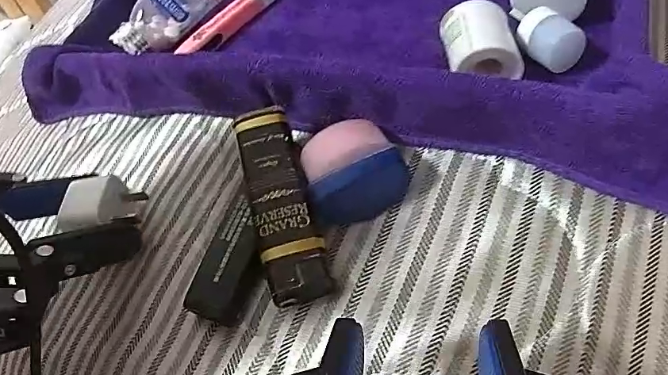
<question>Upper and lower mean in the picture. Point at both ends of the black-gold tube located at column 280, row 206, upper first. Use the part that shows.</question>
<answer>column 257, row 110 and column 306, row 302</answer>
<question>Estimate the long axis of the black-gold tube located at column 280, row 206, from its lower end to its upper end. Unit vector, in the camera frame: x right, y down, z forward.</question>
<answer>x=-0.27, y=-0.85, z=0.45</answer>
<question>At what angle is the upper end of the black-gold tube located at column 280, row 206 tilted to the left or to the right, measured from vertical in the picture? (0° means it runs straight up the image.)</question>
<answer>14° to the left</answer>
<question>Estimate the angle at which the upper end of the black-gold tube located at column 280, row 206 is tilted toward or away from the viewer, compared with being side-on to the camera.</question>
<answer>28° away from the viewer</answer>
